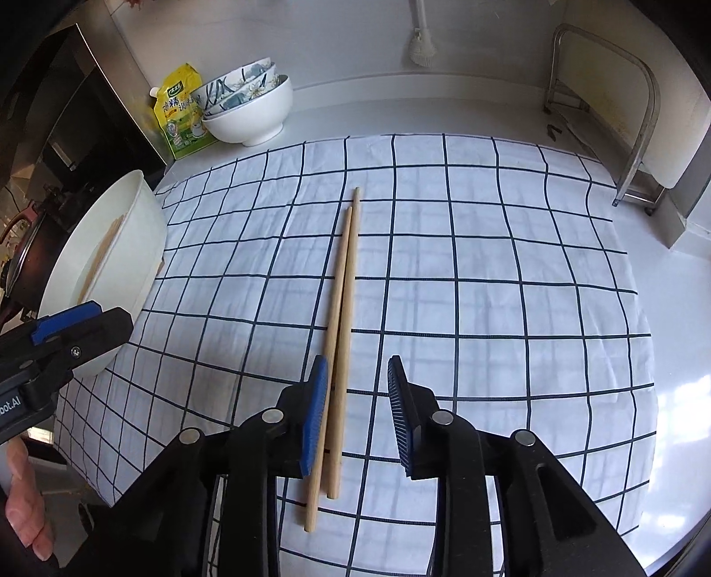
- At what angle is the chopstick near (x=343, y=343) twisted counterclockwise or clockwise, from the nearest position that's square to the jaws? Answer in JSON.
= {"direction": "clockwise", "degrees": 5}
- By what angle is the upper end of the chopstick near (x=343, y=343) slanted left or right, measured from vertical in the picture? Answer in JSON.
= {"direction": "right", "degrees": 5}
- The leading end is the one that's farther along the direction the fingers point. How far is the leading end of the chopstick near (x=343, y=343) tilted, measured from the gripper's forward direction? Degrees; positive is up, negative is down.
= 50
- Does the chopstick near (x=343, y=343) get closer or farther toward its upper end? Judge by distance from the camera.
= Farther.
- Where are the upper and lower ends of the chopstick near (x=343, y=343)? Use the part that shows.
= (x=358, y=187) and (x=331, y=498)
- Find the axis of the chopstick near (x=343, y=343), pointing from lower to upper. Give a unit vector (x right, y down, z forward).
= x=0.07, y=-0.88, z=0.48
